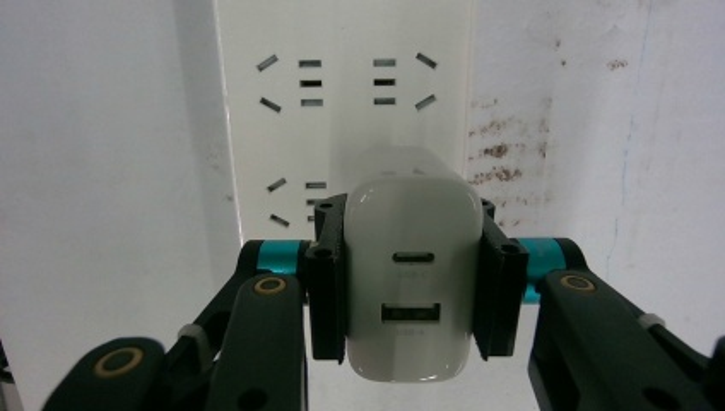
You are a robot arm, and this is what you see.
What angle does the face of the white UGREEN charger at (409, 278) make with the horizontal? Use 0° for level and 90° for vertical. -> 2°
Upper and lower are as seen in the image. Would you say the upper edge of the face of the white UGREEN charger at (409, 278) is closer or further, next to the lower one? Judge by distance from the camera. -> Closer
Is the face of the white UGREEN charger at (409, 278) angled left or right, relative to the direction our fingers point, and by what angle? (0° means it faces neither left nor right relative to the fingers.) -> 0°
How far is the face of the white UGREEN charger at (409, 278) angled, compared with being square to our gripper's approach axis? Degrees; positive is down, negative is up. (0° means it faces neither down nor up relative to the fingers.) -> -3
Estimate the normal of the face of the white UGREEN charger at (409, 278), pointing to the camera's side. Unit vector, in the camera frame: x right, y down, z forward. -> [0.00, 0.25, -0.97]
